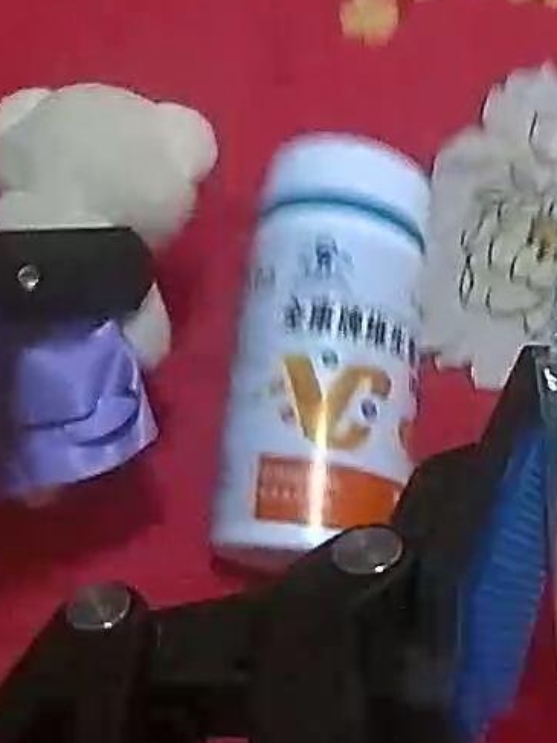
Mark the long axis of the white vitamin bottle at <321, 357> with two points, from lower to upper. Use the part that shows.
<296, 578> and <361, 137>
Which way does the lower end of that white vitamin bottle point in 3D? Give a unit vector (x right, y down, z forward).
x=-0.18, y=0.92, z=-0.34
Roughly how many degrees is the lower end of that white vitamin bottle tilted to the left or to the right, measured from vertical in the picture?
left by 8°
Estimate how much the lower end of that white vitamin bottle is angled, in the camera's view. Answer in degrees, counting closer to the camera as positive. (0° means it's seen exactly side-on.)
23
